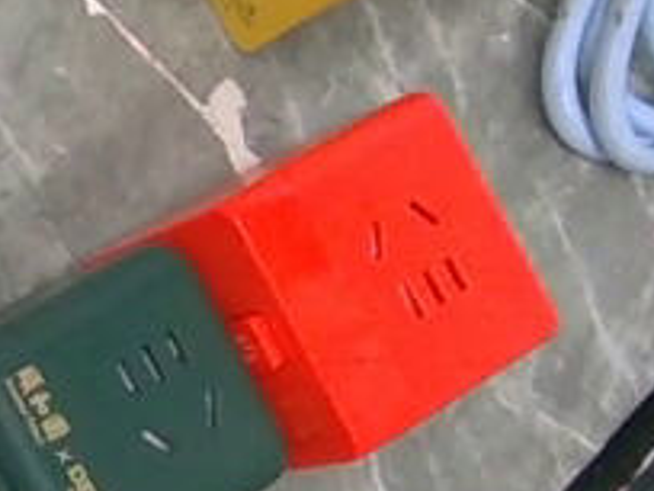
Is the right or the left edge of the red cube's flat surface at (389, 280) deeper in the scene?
the right edge

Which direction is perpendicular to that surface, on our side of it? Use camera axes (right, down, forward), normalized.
[0.62, -0.22, -0.75]

